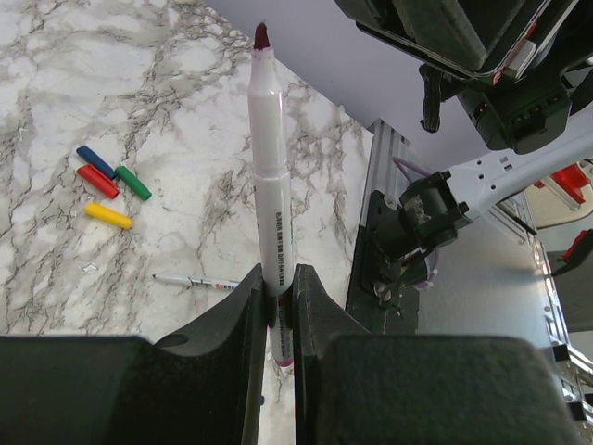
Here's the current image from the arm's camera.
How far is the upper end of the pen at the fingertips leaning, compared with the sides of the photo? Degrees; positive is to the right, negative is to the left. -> -4
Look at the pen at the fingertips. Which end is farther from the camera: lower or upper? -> the lower end
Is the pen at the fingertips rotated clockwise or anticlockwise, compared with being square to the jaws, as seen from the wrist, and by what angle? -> anticlockwise by 1 degree
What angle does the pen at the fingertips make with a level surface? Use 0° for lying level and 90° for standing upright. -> 52 degrees
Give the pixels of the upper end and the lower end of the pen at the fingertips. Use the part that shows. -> (260, 23) and (285, 365)
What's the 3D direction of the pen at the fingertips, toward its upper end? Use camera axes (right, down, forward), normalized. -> (-0.02, -0.79, -0.61)
